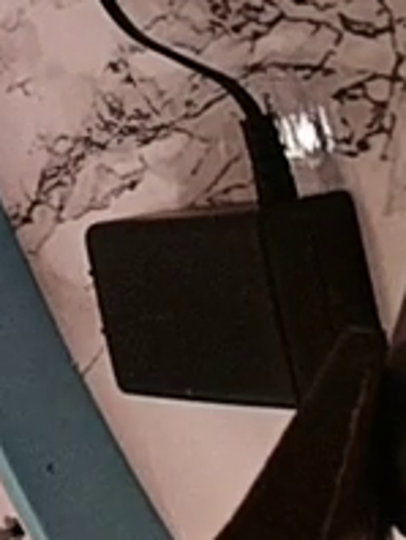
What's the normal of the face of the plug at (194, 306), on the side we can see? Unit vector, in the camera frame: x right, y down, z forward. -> (-0.72, 0.21, -0.66)
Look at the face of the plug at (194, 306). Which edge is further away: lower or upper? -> the lower edge
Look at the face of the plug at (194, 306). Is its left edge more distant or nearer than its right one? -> more distant
